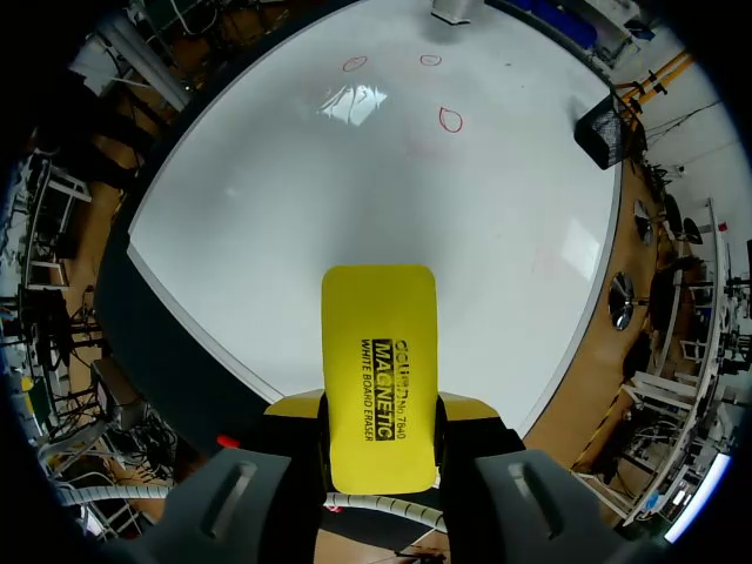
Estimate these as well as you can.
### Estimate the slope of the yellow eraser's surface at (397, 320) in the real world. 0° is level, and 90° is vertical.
17°.

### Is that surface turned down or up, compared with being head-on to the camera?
Up.

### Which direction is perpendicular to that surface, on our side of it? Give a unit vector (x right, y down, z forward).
x=0.04, y=-0.33, z=-0.94

